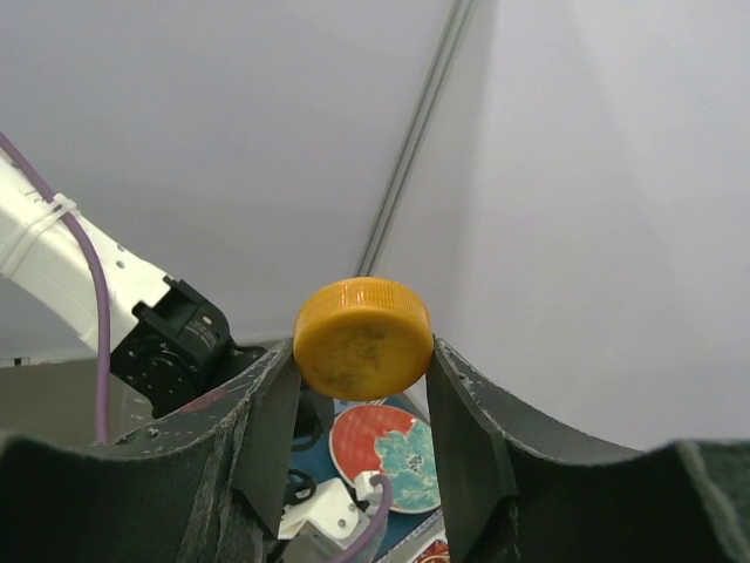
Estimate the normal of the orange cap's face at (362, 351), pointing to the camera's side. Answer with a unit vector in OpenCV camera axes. (0.03, 0.56, -0.83)
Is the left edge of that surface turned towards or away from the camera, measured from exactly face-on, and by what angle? Towards the camera by 1 deg
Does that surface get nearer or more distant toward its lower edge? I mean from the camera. More distant
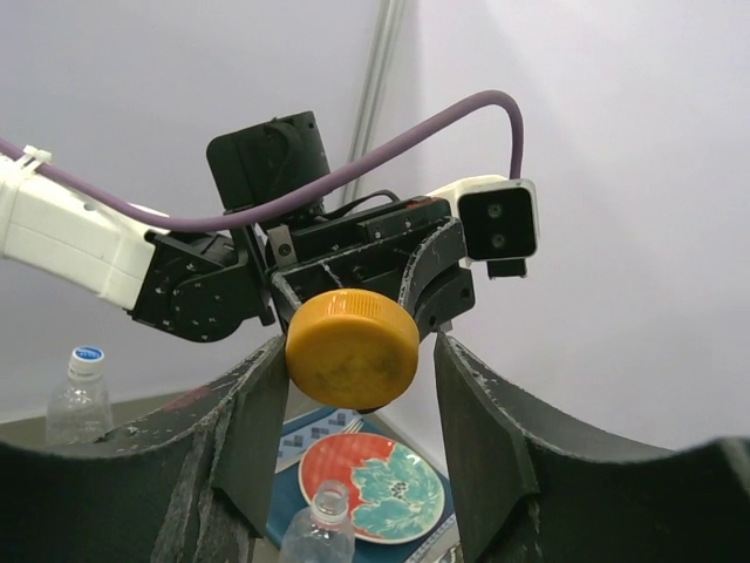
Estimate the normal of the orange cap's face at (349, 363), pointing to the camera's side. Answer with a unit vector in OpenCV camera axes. (-0.07, 0.51, -0.86)
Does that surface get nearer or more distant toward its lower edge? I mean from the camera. More distant
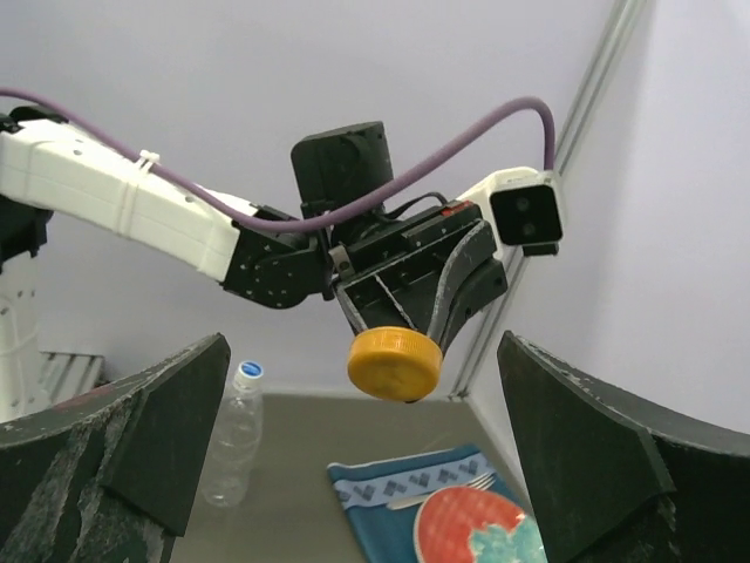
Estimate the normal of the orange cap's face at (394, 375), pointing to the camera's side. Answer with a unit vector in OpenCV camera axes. (-0.13, 0.64, -0.76)
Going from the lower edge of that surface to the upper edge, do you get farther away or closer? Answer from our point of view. Closer
